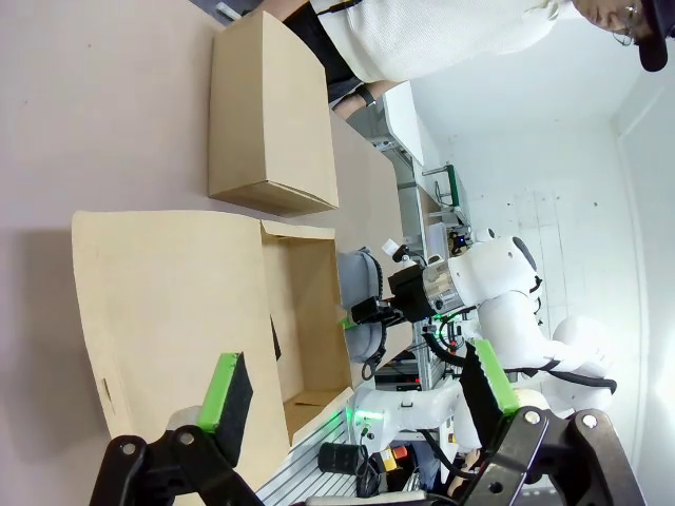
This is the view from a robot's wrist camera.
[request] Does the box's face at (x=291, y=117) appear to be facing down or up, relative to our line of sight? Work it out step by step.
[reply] Normal (right, down, forward): x=0.90, y=-0.12, z=-0.43
Result: up
